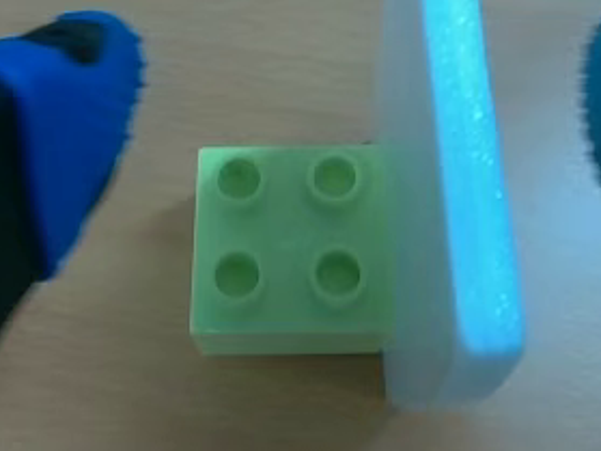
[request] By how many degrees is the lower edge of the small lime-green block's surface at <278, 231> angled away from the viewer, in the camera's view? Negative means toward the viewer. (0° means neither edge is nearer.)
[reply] -19
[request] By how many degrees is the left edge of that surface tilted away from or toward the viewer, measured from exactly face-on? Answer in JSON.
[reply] {"direction": "away", "degrees": 4}
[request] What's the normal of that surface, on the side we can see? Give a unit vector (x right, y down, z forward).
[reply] (-0.04, -0.33, -0.94)
